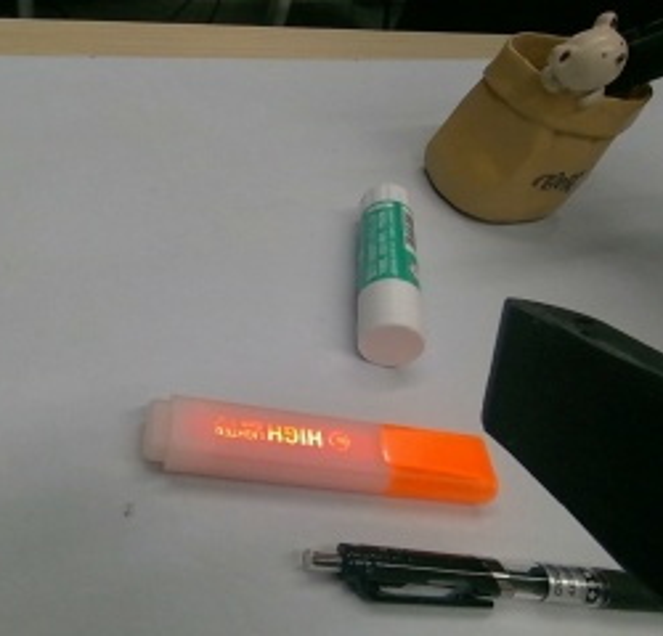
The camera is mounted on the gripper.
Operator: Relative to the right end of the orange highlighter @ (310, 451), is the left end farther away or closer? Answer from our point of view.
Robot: closer
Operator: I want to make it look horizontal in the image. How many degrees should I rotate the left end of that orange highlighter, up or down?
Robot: turn it down by 7 degrees
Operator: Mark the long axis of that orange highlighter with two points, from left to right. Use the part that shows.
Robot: (143, 430) and (497, 474)
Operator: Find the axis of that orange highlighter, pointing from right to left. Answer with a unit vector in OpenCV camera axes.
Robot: x=-0.92, y=-0.15, z=-0.35
